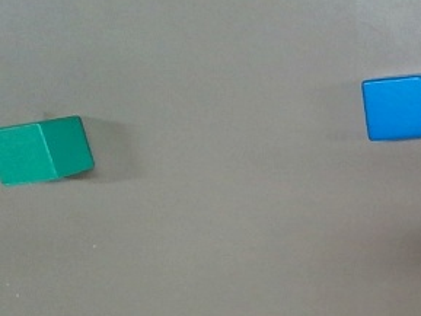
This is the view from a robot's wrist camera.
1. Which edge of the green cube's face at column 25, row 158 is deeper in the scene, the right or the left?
Left.
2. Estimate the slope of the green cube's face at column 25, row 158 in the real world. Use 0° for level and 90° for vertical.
5 degrees.
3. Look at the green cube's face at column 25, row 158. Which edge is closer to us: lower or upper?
Upper.
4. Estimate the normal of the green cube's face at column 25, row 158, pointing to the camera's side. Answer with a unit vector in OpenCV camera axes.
x=-0.35, y=0.22, z=-0.91
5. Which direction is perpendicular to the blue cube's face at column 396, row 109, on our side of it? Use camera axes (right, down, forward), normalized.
x=-0.43, y=0.21, z=-0.88
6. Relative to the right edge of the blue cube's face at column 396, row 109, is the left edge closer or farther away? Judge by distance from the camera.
Farther away.
